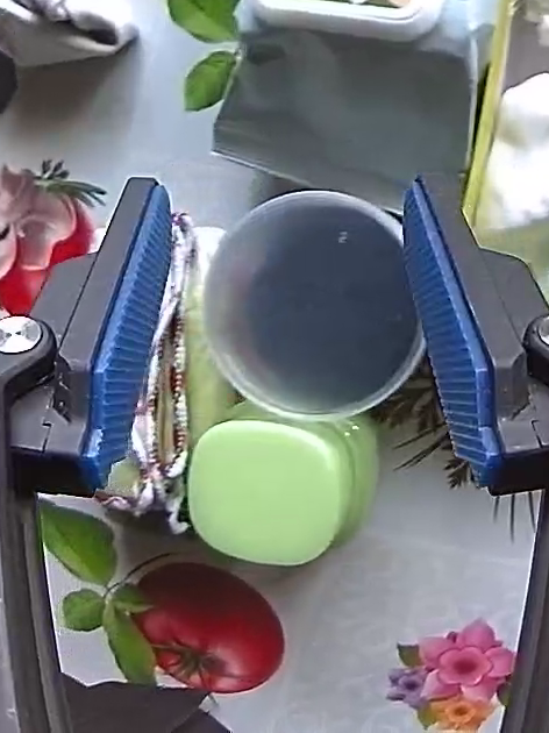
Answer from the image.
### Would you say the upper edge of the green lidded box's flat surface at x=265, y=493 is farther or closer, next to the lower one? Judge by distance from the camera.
closer

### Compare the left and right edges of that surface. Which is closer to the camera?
right

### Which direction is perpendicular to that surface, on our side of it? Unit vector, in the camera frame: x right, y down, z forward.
(-0.31, 0.08, -0.95)

